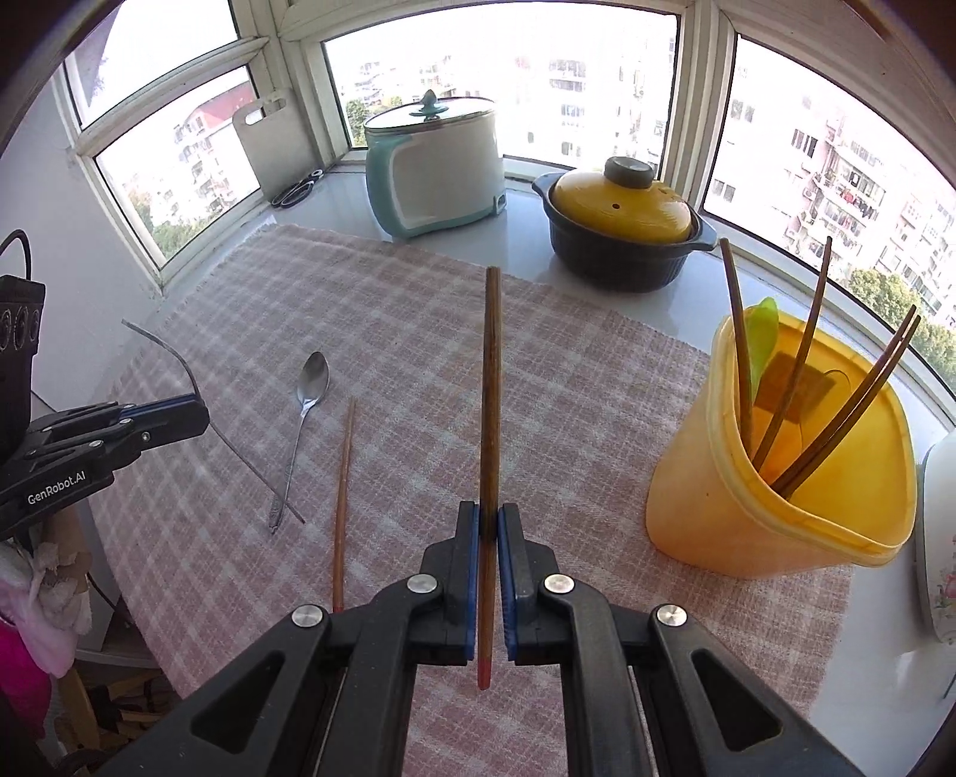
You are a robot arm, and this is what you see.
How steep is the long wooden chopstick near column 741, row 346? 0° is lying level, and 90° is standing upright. 52 degrees
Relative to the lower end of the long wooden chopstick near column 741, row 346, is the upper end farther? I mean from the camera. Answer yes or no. no
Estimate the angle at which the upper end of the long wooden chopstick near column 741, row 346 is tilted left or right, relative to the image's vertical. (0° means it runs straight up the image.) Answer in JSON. {"direction": "left", "degrees": 6}
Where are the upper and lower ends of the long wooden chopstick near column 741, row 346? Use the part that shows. column 723, row 238 and column 745, row 456
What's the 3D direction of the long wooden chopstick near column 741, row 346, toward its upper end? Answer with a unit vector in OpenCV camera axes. x=-0.38, y=-0.86, z=-0.34
